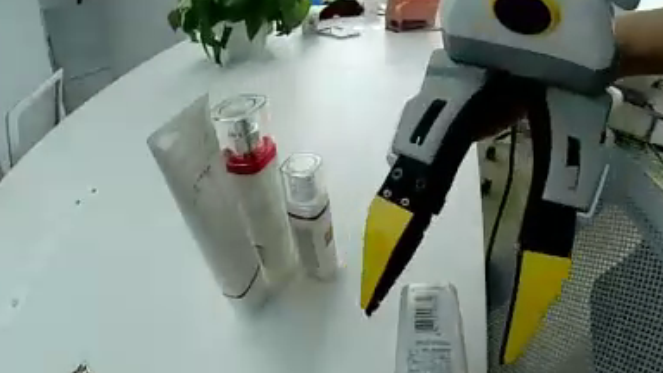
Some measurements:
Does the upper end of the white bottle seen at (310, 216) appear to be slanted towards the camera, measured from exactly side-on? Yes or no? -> yes
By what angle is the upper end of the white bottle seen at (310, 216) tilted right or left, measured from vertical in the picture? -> left by 11°
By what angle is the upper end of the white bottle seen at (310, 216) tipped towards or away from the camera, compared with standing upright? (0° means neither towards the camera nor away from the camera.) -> away by 4°
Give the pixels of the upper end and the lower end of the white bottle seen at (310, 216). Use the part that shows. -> (299, 153) and (323, 280)
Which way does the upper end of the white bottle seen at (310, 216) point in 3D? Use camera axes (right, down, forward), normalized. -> x=-0.12, y=-0.83, z=-0.54
